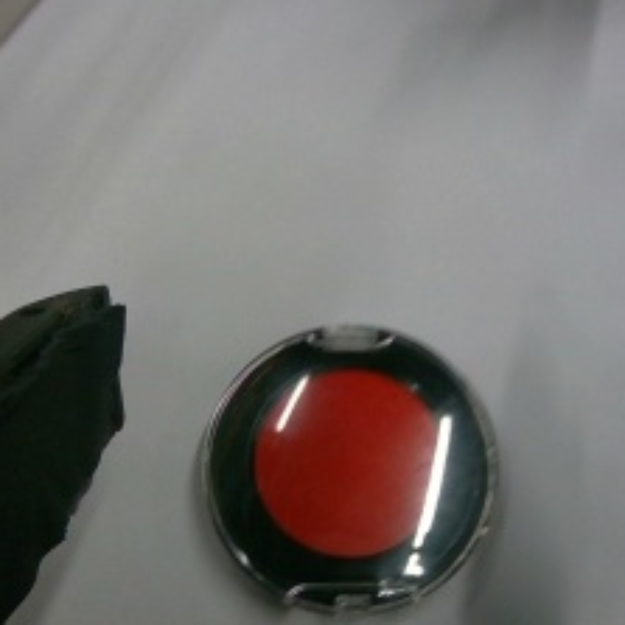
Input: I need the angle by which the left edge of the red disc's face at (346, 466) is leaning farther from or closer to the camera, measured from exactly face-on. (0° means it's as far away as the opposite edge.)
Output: Closer by 2°
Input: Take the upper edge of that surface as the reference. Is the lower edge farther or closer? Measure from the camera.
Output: Closer
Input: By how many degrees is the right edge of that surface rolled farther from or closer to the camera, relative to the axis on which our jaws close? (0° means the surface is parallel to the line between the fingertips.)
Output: Farther by 3°
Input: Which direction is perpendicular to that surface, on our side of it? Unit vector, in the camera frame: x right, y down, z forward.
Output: (-0.01, -0.50, -0.87)
